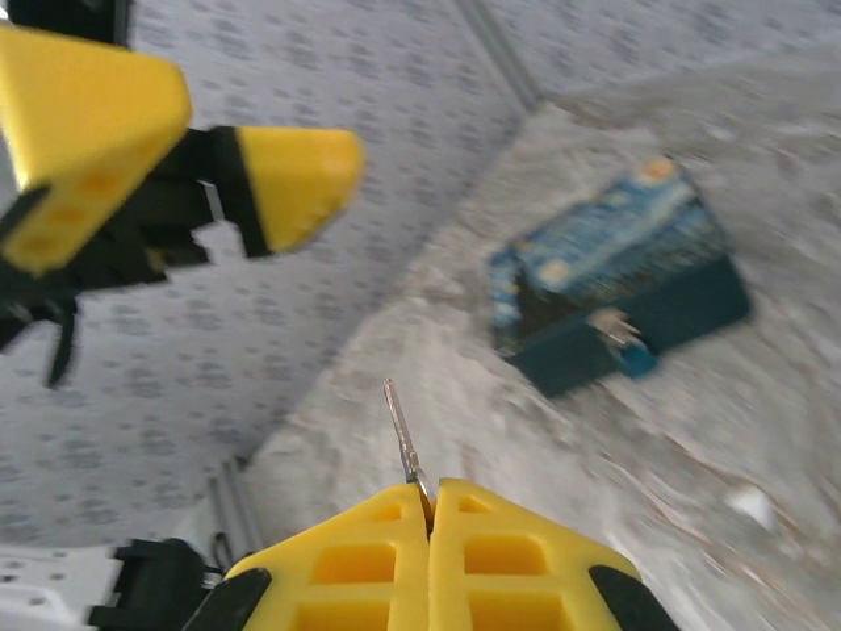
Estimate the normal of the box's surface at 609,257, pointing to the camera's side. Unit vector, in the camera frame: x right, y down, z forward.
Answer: (-0.63, -0.58, -0.51)
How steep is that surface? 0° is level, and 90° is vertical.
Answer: 1 degree
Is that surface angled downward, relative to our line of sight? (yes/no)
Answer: No
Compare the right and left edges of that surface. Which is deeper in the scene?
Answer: The left edge
